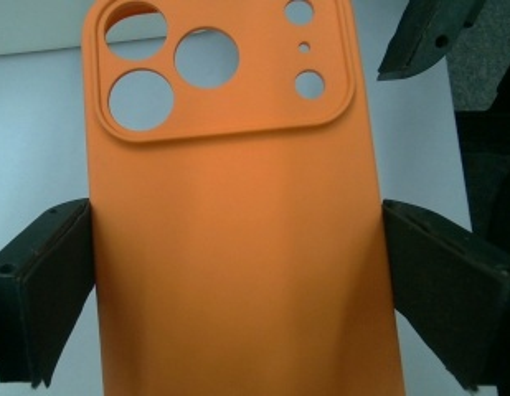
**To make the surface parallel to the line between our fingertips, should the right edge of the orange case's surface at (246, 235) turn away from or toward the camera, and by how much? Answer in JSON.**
{"turn": "away", "degrees": 1}

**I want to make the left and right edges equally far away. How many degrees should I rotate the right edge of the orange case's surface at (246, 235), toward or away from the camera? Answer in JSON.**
{"turn": "toward", "degrees": 7}

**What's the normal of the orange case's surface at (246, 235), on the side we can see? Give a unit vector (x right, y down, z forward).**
x=0.14, y=-0.09, z=-0.99

